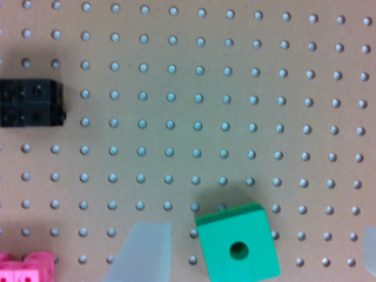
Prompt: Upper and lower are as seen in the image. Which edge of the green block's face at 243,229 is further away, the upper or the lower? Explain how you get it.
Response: Normal (right, down, forward): [0.04, 0.07, -1.00]
Result: The lower edge

